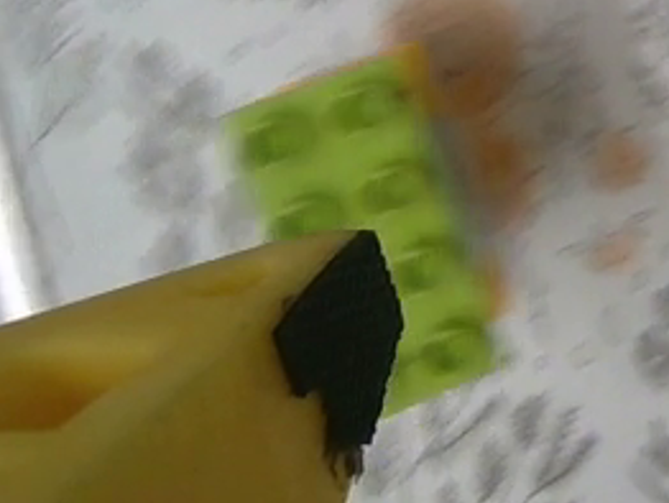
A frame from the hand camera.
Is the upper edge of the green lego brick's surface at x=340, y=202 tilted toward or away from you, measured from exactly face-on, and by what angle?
toward me by 7 deg

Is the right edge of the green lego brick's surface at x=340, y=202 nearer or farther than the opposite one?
nearer

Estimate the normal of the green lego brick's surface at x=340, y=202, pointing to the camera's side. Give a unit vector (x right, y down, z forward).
[-0.20, 0.16, -0.97]

